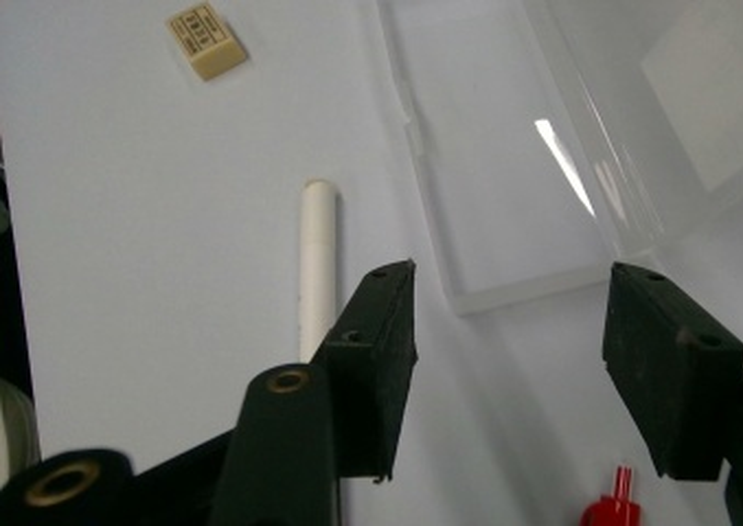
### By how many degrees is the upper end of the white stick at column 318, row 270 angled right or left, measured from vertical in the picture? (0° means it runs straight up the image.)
right by 1 degree

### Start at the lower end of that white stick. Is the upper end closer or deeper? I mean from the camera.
deeper

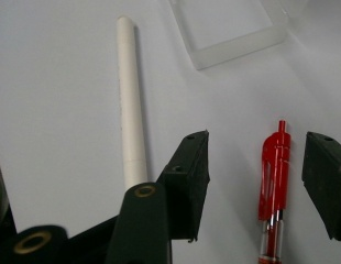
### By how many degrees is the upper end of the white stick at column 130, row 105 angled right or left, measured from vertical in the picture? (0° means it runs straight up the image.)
left by 4 degrees

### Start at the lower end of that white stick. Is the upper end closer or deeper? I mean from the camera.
deeper

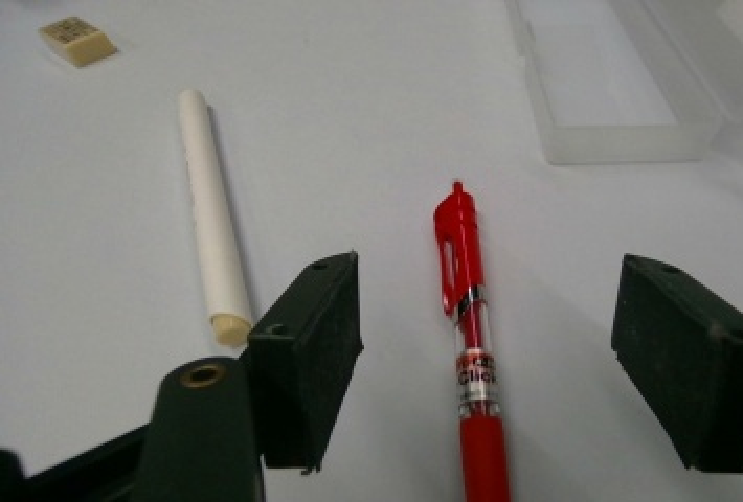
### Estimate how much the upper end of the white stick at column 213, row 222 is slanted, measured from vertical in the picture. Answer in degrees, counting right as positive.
-10

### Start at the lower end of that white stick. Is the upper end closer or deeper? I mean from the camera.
deeper

